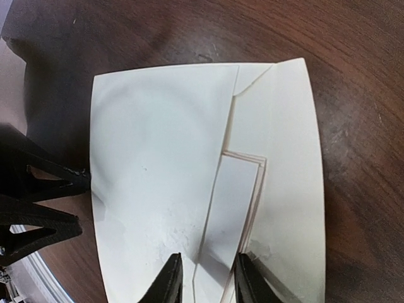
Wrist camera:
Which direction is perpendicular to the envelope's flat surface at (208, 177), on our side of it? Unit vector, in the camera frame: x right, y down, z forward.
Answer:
(-0.41, 0.09, -0.91)
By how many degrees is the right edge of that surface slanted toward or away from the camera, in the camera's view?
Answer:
23° toward the camera
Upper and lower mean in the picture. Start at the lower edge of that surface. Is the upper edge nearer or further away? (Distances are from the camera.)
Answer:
nearer
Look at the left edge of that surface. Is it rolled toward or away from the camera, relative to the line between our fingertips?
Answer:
away from the camera
